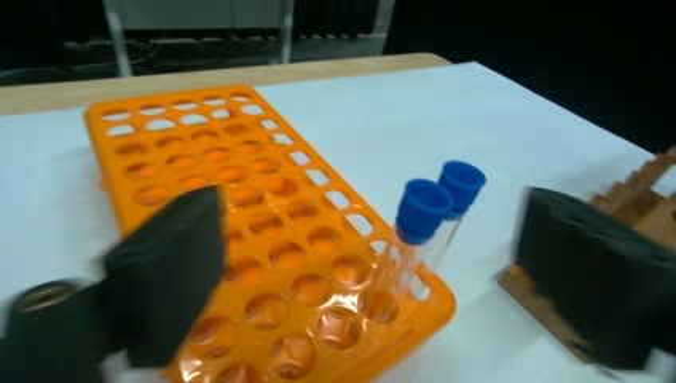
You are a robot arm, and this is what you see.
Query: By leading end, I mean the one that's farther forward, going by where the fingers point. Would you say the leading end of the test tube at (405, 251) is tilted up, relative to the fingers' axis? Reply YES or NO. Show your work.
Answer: Ends: lower (374, 321); upper (436, 182)
Axis, upper to lower (right, down, forward): [-0.10, 0.68, 0.73]
Fingers: [0.00, -0.30, 0.95]
Result: NO
